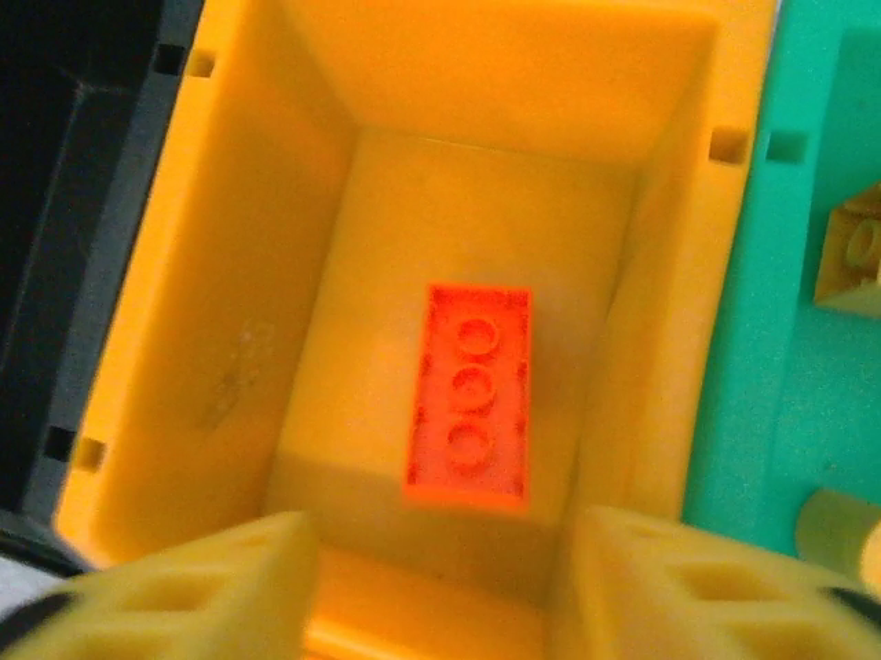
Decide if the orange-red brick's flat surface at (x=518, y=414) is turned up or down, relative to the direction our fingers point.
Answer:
up
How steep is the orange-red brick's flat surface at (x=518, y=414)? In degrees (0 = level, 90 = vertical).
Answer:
11°
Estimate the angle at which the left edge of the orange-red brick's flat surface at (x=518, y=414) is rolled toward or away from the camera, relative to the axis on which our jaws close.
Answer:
away from the camera by 4°
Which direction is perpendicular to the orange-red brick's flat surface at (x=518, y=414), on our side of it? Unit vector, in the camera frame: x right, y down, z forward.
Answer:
[-0.09, -0.28, -0.95]
